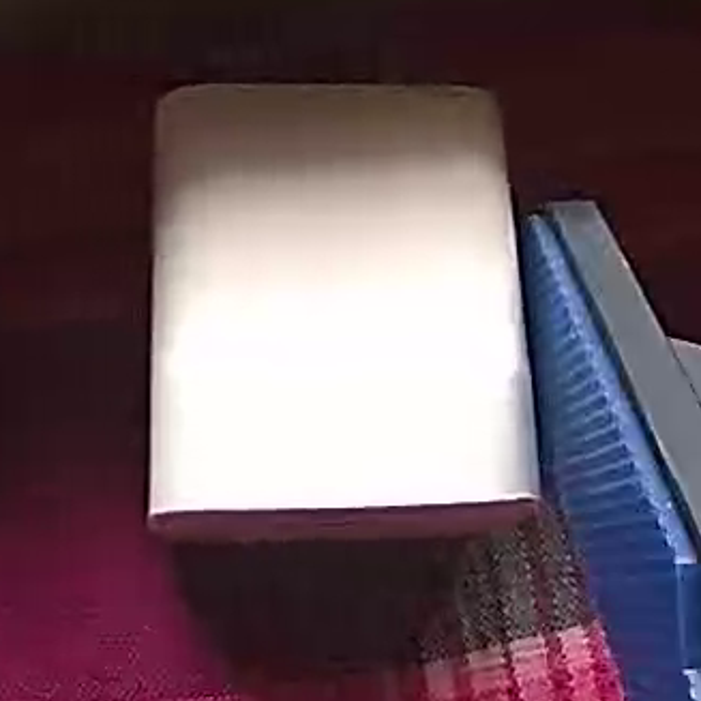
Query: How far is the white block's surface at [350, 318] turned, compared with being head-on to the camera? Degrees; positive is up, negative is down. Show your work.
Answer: Normal (right, down, forward): [0.12, -0.30, -0.95]
Result: 19
